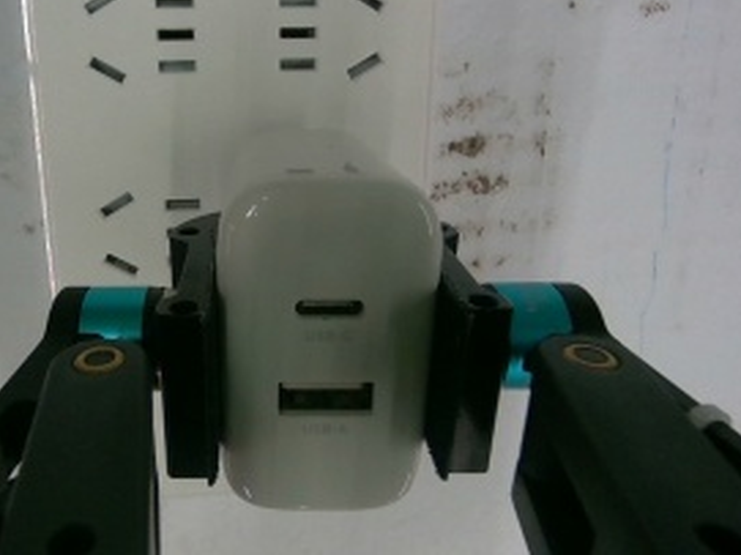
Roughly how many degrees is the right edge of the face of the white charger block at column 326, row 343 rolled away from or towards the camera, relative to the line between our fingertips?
1° away from the camera

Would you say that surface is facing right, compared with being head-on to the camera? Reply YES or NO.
YES

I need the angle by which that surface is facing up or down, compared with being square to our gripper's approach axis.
4° up

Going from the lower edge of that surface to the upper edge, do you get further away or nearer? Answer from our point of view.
nearer

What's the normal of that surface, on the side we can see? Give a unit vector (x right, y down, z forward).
[0.22, 0.33, -0.92]

